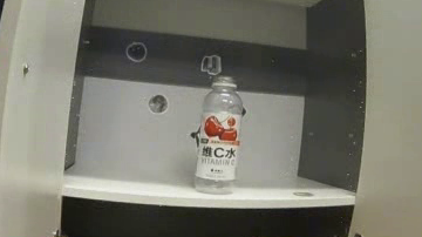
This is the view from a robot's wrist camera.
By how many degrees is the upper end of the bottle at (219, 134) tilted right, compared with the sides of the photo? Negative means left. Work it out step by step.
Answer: Ends: upper (225, 76); lower (212, 193)
Result: 6
